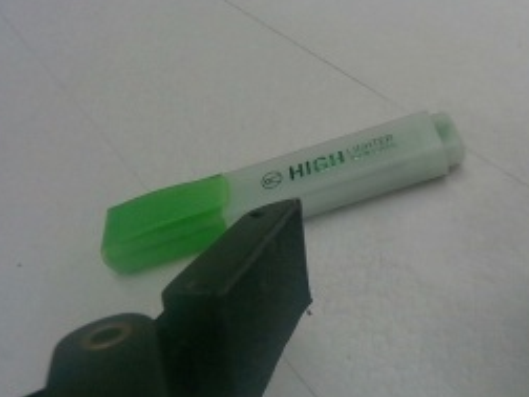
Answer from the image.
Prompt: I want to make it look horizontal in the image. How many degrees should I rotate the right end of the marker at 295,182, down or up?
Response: Turn it 17 deg down.

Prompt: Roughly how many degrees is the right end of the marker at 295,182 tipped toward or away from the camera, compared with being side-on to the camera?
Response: 10 deg toward.

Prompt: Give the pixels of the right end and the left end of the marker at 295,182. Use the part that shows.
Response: 459,133 and 96,241

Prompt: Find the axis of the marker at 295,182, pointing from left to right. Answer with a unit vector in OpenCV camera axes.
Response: [0.93, -0.30, -0.22]

